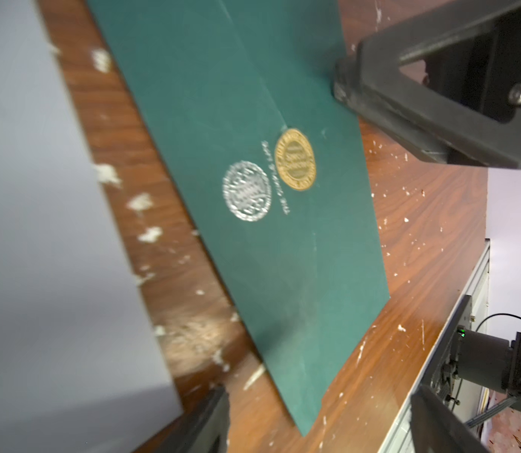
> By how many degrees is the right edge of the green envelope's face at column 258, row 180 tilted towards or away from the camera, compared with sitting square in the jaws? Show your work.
Normal (right, down, forward): (0.57, 0.06, -0.82)
Line between the fingertips: (0.98, -0.01, -0.22)
Result: 48° away
